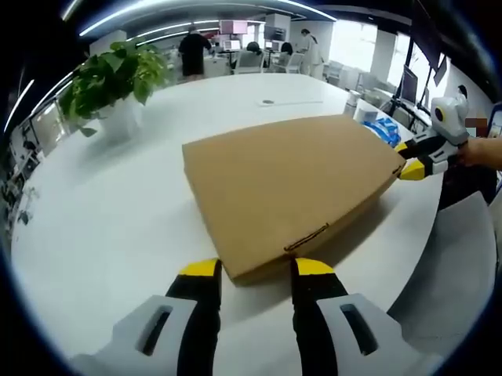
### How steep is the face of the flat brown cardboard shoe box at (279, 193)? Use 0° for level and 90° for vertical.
1 degree.

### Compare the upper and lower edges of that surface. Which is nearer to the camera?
The lower edge.

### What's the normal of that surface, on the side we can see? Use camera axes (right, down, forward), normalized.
(0.02, -0.64, -0.77)

